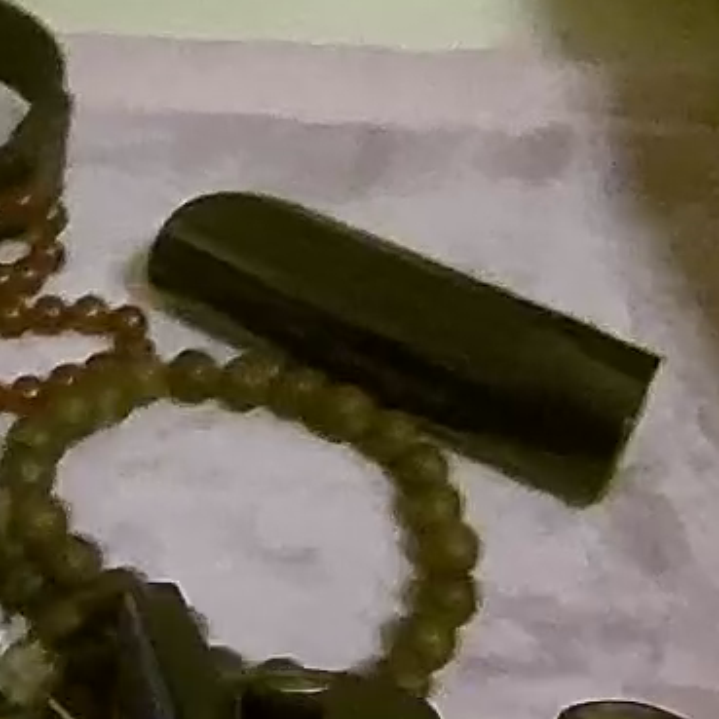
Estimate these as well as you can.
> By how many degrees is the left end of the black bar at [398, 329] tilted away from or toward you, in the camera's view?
13° away
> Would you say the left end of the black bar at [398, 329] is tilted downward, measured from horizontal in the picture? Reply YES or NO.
NO
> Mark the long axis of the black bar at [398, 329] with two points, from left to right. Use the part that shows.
[161, 221] and [632, 438]
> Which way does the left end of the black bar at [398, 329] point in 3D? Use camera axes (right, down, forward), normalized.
x=-0.88, y=-0.41, z=0.24
